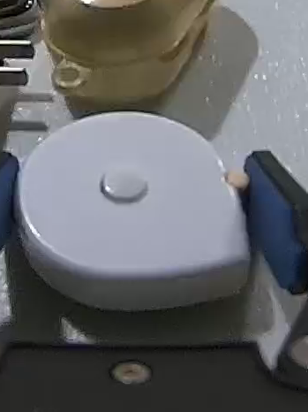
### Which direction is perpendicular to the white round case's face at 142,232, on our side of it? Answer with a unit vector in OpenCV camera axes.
x=0.00, y=-0.58, z=-0.82

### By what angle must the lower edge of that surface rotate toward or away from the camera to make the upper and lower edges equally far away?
Turn it away from the camera by 33°.

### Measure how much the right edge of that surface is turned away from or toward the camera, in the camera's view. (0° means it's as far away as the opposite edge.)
Toward the camera by 1°.

